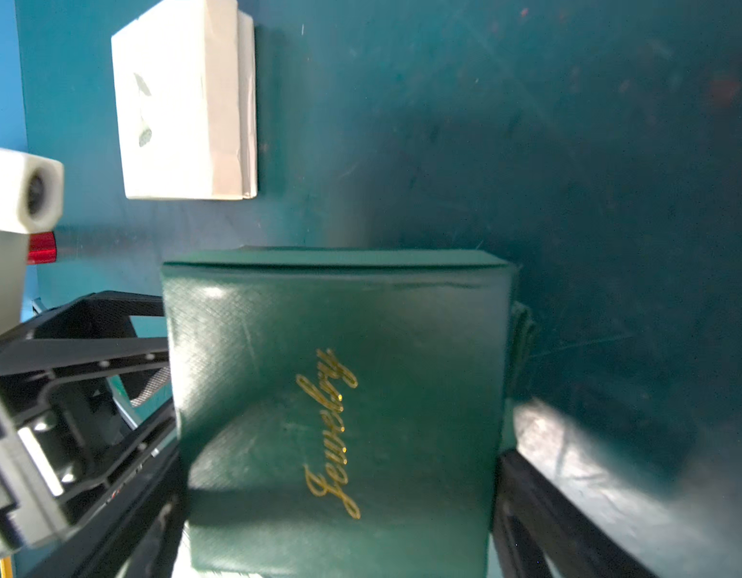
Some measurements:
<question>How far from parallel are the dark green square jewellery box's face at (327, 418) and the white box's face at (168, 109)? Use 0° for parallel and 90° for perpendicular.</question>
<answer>31 deg</answer>
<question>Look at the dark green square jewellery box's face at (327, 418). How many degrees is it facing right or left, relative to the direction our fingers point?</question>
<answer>left by 3 deg</answer>
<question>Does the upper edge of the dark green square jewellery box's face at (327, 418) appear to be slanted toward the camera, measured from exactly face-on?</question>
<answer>yes</answer>
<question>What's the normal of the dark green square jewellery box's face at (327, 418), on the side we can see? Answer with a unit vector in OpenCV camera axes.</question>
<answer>[0.07, 0.20, -0.98]</answer>
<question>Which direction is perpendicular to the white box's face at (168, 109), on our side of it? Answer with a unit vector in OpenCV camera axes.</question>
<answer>[-0.45, 0.17, -0.88]</answer>
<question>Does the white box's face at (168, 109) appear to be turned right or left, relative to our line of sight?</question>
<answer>left</answer>
